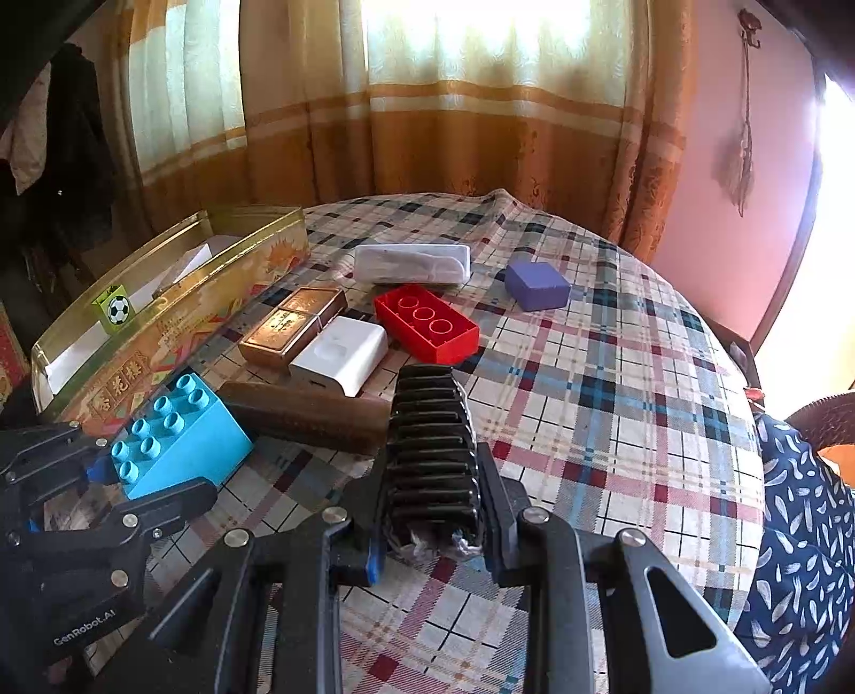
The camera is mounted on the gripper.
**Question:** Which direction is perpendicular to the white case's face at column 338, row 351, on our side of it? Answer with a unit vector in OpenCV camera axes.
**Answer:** (-0.01, -0.74, -0.67)

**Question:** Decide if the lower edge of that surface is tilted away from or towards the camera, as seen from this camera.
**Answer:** Towards

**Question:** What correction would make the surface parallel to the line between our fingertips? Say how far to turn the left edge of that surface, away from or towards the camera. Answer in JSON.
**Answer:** {"turn": "towards", "degrees": 1}

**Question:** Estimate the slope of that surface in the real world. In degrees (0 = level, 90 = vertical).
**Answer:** 5°

